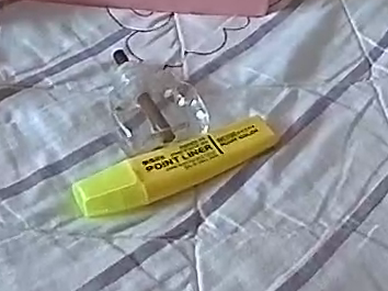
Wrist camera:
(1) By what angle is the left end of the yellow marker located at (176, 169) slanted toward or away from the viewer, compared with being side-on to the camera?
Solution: 18 degrees toward
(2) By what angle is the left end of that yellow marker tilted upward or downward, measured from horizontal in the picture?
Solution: 21 degrees down
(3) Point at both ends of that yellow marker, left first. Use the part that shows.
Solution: (76, 203) and (274, 127)
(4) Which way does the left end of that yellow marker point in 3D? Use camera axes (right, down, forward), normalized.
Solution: x=-0.87, y=0.36, z=-0.34
